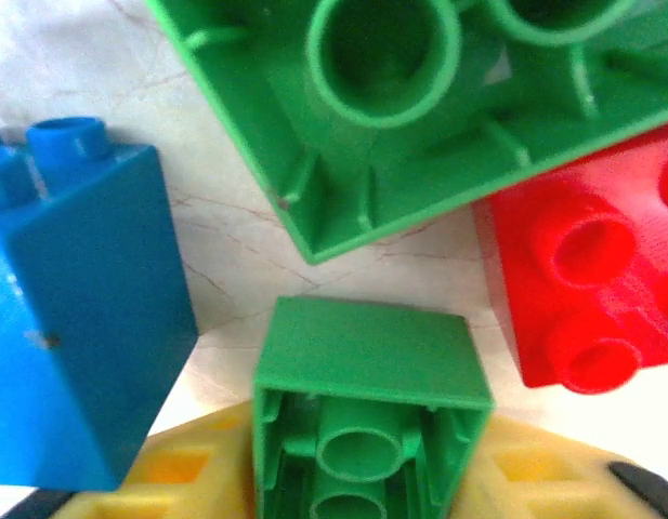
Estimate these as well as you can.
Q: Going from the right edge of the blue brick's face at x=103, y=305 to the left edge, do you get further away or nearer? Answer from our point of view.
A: Nearer.
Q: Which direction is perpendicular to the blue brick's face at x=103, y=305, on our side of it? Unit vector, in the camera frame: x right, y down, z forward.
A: x=0.99, y=0.02, z=-0.14
